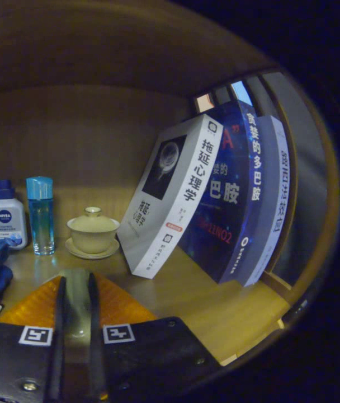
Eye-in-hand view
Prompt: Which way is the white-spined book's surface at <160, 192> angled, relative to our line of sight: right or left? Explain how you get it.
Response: Normal (right, down, forward): [-0.81, -0.35, -0.47]
Result: Left

